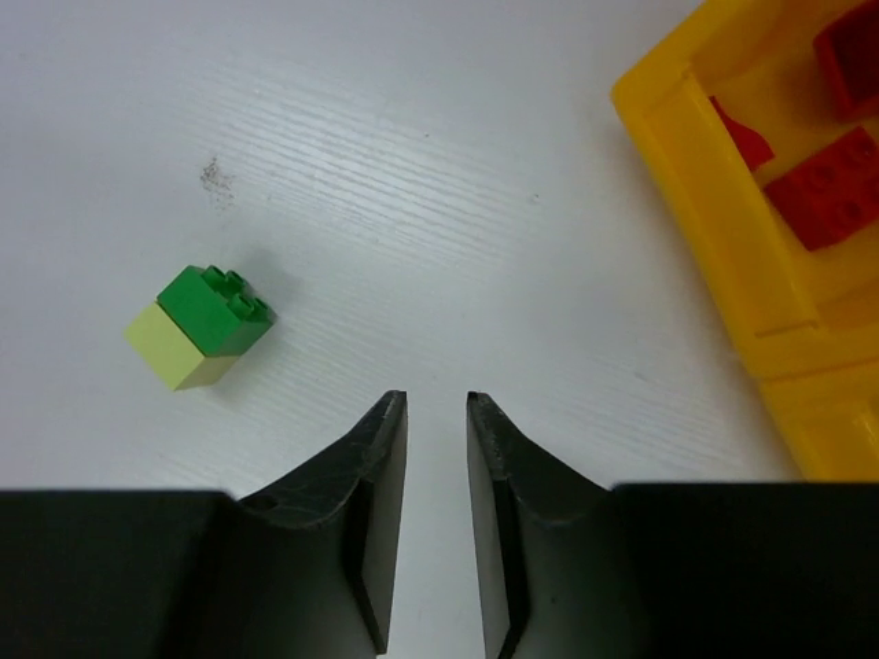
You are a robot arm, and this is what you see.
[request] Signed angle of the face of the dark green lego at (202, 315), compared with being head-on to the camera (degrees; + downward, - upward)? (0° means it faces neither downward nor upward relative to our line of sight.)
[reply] -2
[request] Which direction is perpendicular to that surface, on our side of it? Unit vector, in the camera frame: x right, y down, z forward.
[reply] x=-0.03, y=0.00, z=-1.00
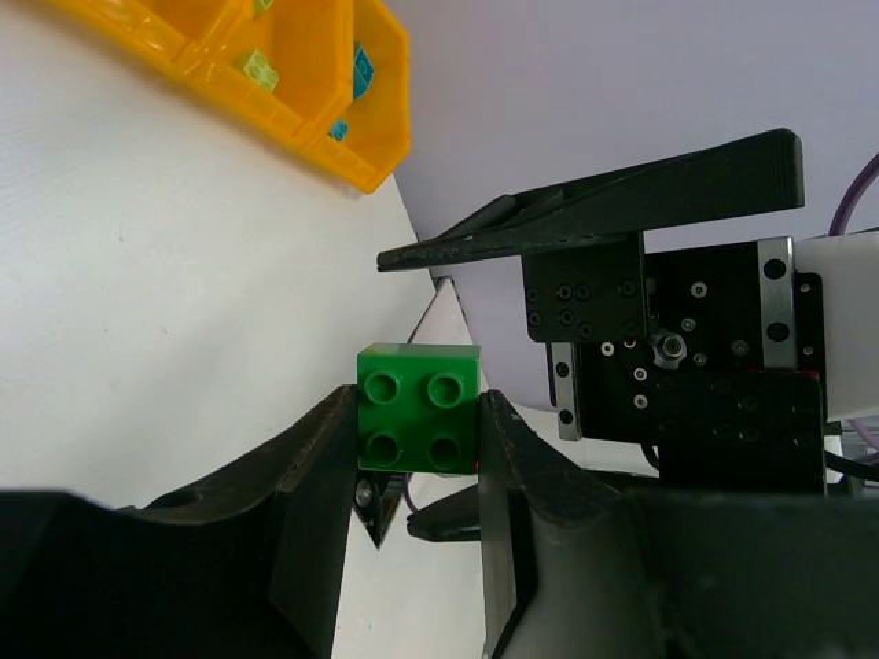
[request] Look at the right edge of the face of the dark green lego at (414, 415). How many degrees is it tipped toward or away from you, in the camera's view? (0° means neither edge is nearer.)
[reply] toward by 9°
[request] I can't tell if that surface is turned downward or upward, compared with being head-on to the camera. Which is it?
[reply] down
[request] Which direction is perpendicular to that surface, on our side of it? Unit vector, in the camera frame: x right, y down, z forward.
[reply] x=-0.11, y=0.08, z=-0.99
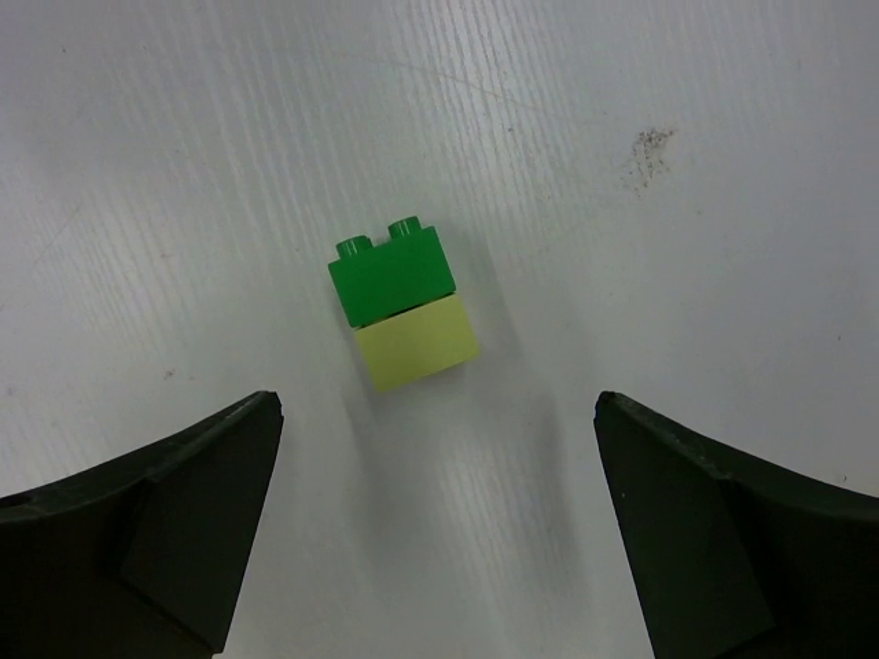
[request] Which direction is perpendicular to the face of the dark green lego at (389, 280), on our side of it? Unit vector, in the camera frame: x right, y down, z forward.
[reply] x=0.06, y=0.12, z=-0.99
